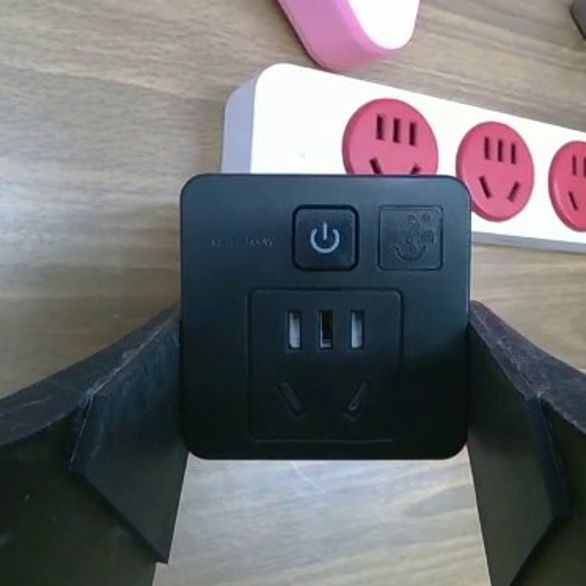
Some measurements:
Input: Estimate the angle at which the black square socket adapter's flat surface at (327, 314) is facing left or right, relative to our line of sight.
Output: 1 deg left
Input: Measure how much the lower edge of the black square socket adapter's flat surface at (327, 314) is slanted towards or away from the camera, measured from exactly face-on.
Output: 4 deg away
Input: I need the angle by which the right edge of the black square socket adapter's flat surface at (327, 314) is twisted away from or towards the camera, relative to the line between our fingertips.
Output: 2 deg away
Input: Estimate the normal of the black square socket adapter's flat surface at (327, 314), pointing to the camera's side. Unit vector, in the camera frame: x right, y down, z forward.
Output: [-0.07, 0.04, -1.00]
